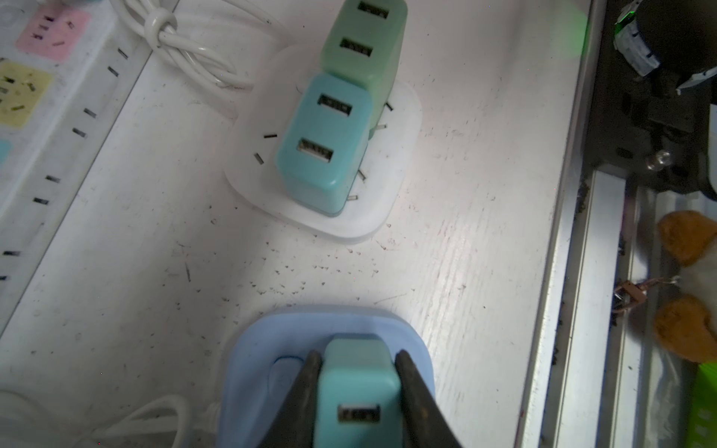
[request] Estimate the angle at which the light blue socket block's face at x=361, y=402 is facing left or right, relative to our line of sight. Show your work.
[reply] Normal (right, down, forward): (0.02, -0.10, -0.99)
Result: 2° right.
